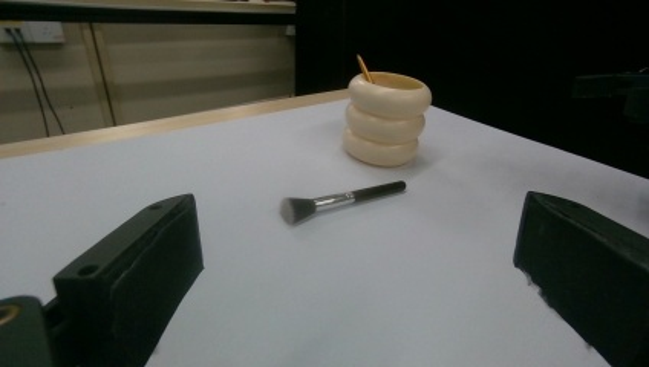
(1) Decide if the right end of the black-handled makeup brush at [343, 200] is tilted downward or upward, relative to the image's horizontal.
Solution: Up
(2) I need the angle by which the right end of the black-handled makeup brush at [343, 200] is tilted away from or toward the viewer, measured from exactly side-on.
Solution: Away by 34°
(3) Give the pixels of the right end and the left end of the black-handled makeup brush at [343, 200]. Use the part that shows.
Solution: [406, 185] and [280, 214]
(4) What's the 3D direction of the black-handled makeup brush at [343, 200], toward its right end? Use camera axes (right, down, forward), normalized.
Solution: (0.85, -0.17, 0.50)
